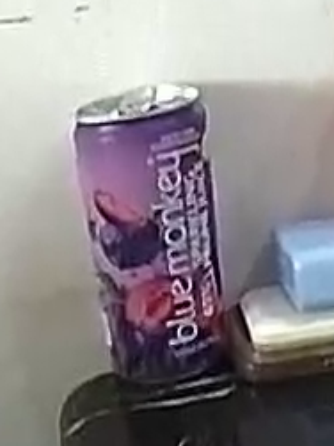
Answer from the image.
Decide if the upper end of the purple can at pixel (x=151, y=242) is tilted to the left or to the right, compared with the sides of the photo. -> to the left
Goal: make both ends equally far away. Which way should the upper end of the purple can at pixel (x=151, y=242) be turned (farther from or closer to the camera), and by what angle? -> turn it 20 degrees farther from the camera
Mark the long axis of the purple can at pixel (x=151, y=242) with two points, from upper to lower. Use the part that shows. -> (x=129, y=90) and (x=176, y=397)
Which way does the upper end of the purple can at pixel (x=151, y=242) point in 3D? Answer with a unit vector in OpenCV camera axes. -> [-0.15, -0.93, -0.33]
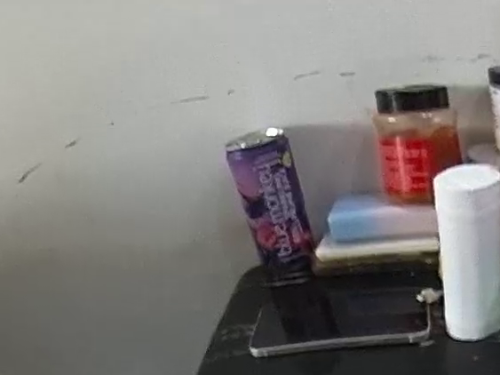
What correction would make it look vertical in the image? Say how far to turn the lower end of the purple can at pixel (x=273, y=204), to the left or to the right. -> turn it 15 degrees to the left
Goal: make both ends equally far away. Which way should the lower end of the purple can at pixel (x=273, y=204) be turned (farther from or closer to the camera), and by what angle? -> turn it 19 degrees closer to the camera
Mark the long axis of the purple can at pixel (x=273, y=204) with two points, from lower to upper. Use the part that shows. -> (x=292, y=277) and (x=253, y=131)
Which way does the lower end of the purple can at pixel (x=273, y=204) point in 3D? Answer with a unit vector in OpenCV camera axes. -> [0.26, 0.92, 0.28]
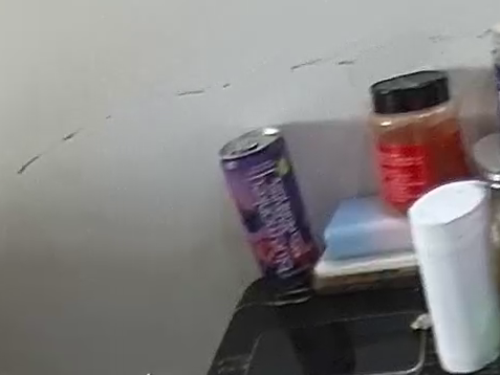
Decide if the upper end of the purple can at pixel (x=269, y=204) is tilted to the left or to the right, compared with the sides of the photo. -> to the left
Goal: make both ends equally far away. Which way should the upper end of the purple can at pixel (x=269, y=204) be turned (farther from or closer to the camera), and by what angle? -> turn it 23 degrees farther from the camera
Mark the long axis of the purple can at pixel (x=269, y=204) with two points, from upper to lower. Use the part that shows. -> (x=246, y=132) and (x=294, y=276)
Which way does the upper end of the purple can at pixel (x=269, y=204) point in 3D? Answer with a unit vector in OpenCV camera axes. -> [-0.32, -0.88, -0.36]
